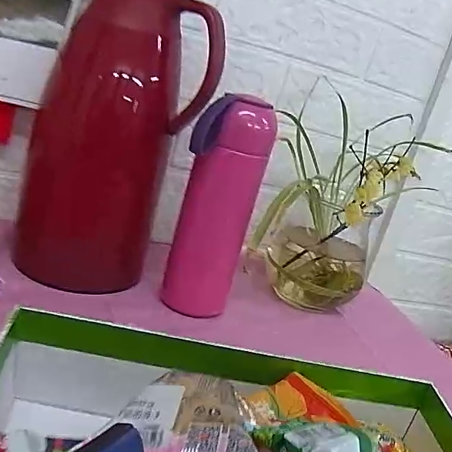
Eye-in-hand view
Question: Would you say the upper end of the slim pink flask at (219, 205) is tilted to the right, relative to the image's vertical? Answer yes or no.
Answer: yes

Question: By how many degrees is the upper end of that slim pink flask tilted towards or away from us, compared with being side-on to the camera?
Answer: 17° towards us

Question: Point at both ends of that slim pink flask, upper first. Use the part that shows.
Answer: (250, 96) and (191, 316)

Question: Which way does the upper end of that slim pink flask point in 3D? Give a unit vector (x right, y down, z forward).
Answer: [0.24, -0.92, -0.32]

